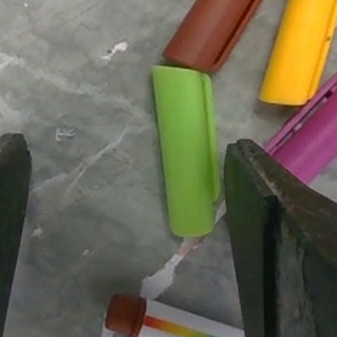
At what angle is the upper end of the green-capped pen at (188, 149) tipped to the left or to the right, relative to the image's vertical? 6° left
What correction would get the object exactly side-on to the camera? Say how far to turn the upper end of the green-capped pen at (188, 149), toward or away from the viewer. Turn it 16° away from the viewer
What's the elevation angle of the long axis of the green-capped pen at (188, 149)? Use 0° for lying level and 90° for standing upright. 3°
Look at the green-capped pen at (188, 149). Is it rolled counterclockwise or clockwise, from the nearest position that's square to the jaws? CCW
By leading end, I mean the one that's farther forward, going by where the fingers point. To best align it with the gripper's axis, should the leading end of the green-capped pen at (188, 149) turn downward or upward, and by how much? Turn it 49° down
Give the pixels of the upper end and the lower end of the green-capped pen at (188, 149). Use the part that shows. (179, 64) and (197, 236)
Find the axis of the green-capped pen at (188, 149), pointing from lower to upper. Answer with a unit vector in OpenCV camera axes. x=-0.10, y=-0.95, z=-0.29
